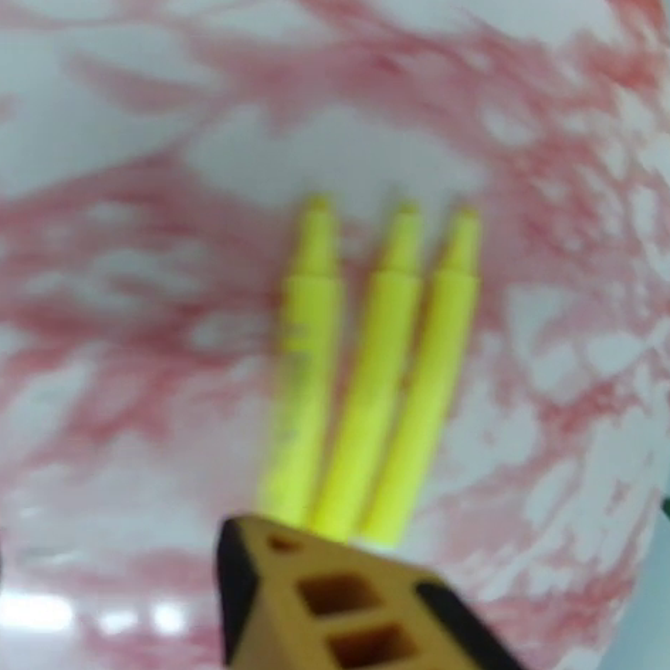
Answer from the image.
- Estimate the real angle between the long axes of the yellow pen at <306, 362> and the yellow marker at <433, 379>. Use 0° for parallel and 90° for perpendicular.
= 11 degrees
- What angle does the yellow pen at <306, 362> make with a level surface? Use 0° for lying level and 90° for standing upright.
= 3 degrees
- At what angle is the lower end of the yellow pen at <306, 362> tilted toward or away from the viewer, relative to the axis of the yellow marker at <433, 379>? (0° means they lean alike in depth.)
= away by 5 degrees
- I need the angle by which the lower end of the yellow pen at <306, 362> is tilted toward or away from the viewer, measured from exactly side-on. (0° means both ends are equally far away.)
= away by 3 degrees
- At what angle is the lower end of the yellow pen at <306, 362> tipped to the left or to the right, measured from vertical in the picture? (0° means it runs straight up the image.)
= left by 6 degrees
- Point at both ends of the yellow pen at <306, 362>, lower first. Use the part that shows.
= <282, 524> and <319, 197>
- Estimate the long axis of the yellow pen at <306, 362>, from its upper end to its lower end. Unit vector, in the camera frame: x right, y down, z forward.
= x=-0.09, y=1.00, z=0.00
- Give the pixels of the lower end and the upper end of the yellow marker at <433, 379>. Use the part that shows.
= <378, 543> and <468, 209>
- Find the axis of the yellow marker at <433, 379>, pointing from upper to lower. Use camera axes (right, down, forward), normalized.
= x=-0.26, y=0.96, z=-0.09
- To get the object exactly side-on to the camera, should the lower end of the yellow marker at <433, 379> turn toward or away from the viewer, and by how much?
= turn it away from the viewer by 4 degrees
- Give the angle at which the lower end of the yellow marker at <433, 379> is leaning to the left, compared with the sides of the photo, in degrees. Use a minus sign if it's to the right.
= 15
